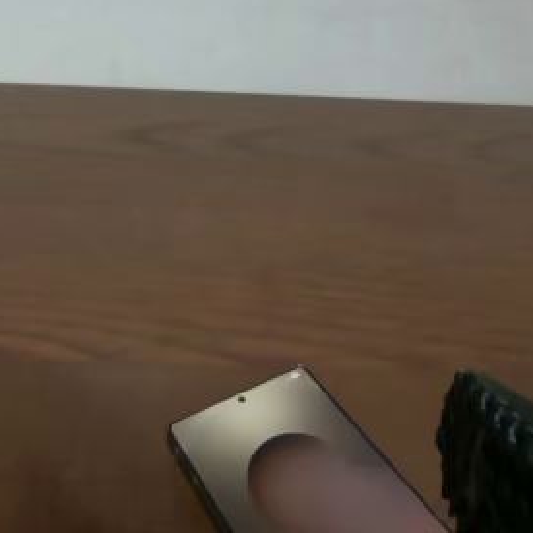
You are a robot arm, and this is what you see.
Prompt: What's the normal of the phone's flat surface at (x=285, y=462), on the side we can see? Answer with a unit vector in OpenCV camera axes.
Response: x=0.12, y=-0.76, z=-0.64

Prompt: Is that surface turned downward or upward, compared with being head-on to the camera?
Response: up

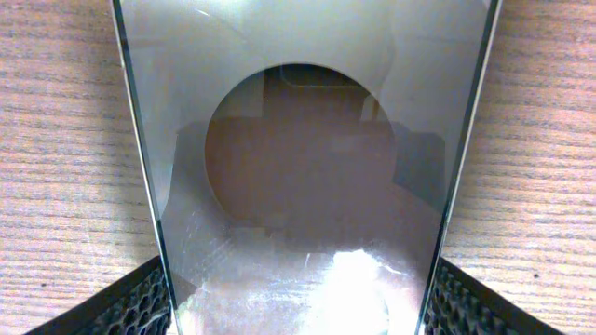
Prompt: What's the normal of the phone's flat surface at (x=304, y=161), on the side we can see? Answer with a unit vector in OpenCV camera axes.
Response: x=0.00, y=0.32, z=-0.95

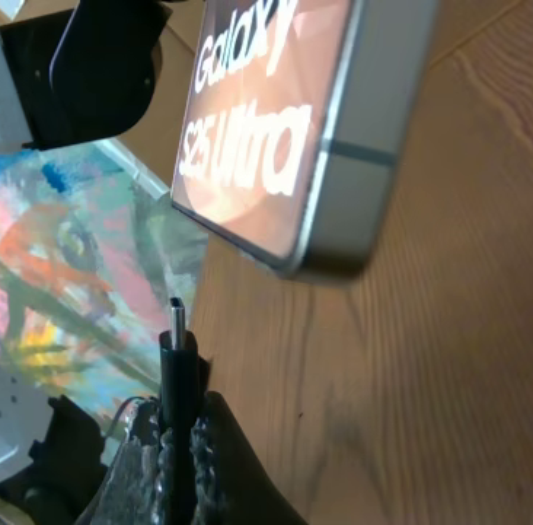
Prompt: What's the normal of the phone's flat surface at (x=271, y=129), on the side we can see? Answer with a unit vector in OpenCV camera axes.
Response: x=-0.91, y=-0.14, z=-0.40

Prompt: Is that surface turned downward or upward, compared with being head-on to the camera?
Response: up

